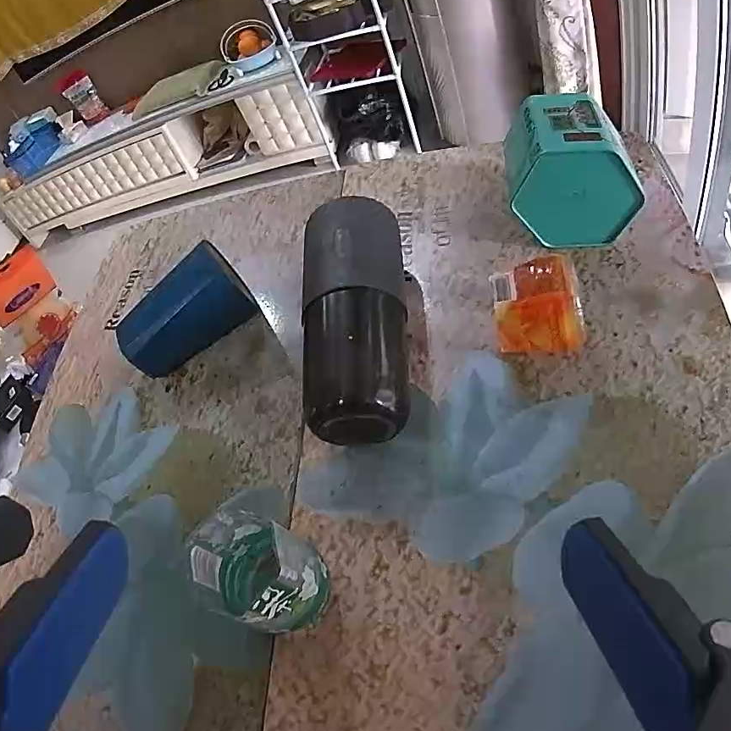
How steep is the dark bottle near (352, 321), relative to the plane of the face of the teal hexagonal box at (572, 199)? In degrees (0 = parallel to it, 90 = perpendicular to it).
78 degrees
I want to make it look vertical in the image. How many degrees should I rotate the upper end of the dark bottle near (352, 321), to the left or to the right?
Turn it to the right by 4 degrees
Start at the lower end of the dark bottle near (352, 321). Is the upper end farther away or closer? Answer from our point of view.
Farther away
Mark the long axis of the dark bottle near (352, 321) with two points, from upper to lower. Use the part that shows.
(344, 197) and (360, 444)
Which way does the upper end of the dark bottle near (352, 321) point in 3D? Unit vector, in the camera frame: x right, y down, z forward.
(-0.07, -0.90, 0.44)
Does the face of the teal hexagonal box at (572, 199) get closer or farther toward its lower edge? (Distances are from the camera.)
Farther
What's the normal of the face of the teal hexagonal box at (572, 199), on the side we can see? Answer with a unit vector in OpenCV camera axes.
(-0.12, 0.84, -0.53)
